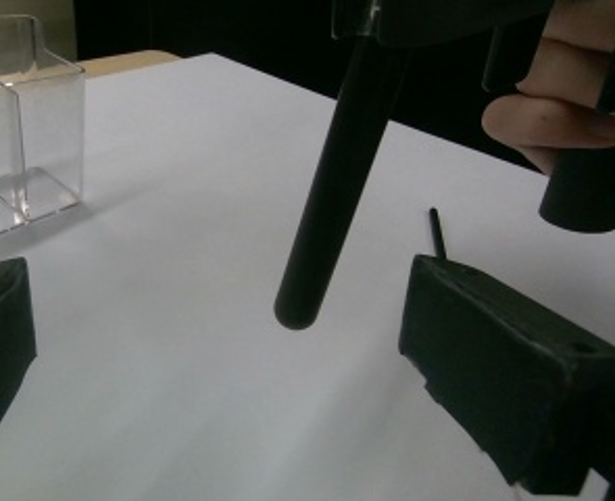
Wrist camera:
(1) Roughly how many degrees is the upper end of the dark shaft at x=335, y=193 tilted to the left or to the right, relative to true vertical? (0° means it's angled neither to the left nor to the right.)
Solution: 4° to the left
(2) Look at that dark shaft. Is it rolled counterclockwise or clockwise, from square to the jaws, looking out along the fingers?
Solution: clockwise
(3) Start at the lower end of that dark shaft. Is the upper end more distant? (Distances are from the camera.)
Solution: no
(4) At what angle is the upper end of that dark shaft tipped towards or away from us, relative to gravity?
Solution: 11° away from us
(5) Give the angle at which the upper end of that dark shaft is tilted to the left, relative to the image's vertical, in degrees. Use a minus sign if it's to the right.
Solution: -18
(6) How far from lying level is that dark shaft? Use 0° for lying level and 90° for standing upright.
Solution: 78°
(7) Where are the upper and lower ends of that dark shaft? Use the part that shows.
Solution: x=384, y=41 and x=291, y=328
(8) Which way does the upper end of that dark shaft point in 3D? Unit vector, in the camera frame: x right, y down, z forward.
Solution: x=0.27, y=-0.88, z=-0.39
